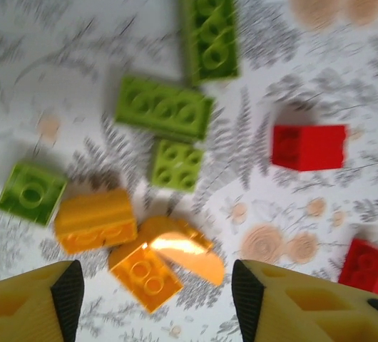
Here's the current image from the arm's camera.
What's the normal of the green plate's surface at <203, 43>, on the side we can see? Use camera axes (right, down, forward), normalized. [0.33, 0.21, -0.92]
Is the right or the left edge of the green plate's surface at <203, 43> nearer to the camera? The left edge.
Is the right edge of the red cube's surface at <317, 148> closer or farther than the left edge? Farther.
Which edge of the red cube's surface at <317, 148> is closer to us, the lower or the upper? The upper edge.
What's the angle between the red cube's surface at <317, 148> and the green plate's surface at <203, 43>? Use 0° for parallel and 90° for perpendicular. 2 degrees.
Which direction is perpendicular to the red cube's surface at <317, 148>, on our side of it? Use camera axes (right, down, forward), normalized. [0.32, 0.17, -0.93]
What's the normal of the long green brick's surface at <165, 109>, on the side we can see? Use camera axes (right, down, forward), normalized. [0.34, 0.22, -0.91]
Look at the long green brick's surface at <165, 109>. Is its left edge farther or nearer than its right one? Nearer.
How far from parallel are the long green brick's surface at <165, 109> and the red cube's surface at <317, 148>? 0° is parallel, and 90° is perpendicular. 3 degrees.
